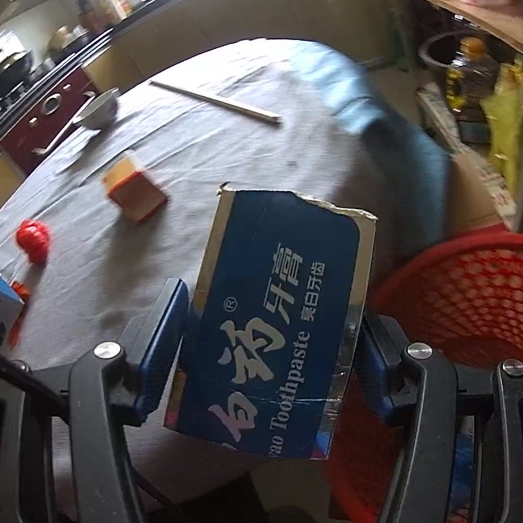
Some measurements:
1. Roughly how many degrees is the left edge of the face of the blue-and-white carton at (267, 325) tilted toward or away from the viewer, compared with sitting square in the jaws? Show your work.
Normal (right, down, forward): [-0.23, -0.18, -0.96]
Line between the fingertips: [1.00, 0.00, 0.01]
Result: 14° away.
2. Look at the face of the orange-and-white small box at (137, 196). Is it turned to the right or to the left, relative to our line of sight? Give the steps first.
Normal (right, down, forward): [0.48, 0.52, -0.71]
Result: Right.
